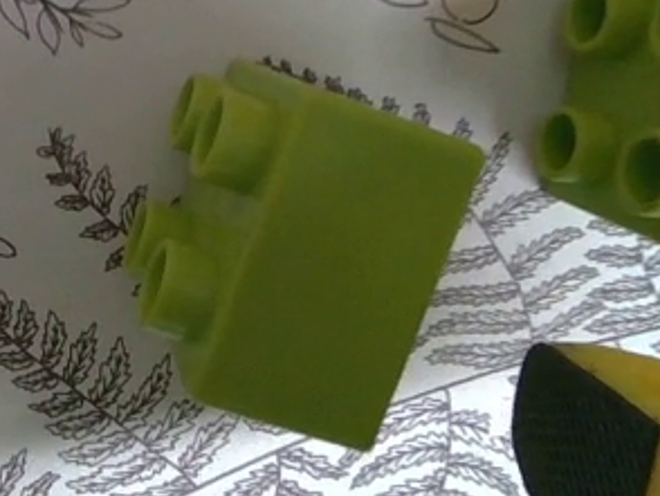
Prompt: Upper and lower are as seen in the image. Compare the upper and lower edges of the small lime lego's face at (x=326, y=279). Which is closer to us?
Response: Upper.

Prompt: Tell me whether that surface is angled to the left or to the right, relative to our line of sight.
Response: Right.

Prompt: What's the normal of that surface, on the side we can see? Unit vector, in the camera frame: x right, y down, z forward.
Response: x=0.28, y=0.30, z=-0.91

